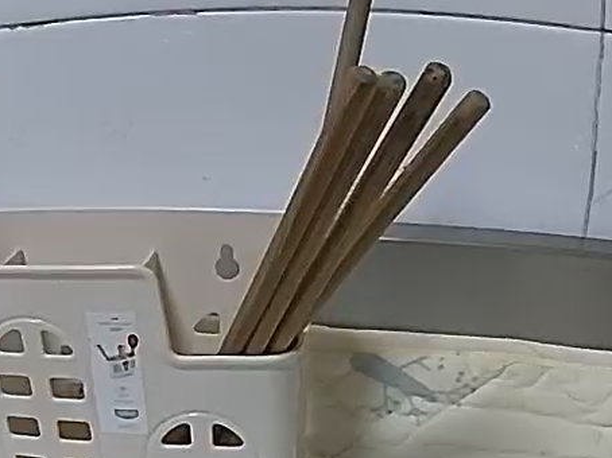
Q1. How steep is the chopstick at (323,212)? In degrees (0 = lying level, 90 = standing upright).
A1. 55°

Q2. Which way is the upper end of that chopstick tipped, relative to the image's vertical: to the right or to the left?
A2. right

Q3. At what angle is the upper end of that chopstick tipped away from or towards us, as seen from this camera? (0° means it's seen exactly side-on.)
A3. towards by 47°

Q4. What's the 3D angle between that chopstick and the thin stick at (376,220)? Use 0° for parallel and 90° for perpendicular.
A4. 18°

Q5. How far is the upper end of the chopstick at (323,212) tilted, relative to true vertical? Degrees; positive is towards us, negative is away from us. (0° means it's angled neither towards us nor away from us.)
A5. 31

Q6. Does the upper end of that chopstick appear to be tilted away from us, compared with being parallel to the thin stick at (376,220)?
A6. no

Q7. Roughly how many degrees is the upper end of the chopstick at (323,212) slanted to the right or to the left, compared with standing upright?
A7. right by 20°

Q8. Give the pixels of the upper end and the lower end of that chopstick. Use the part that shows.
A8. (392,71) and (253,354)

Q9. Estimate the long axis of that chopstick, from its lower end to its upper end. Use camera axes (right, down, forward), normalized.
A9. (0.30, -0.63, -0.72)

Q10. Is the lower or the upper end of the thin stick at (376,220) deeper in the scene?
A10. lower

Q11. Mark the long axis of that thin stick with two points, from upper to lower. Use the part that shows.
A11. (483,93) and (269,348)

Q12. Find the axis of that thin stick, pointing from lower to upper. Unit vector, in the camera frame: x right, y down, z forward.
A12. (0.52, -0.68, -0.51)

